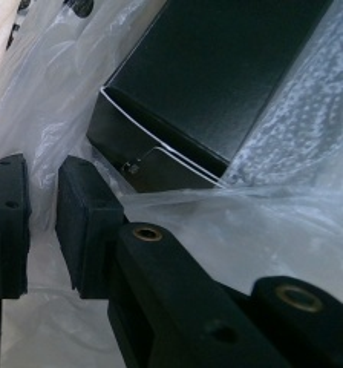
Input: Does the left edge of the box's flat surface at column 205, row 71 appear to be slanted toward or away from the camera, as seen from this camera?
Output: Toward the camera.
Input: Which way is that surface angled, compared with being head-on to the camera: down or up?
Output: Up.
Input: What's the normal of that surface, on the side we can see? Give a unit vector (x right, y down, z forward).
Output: x=0.36, y=-0.17, z=-0.92
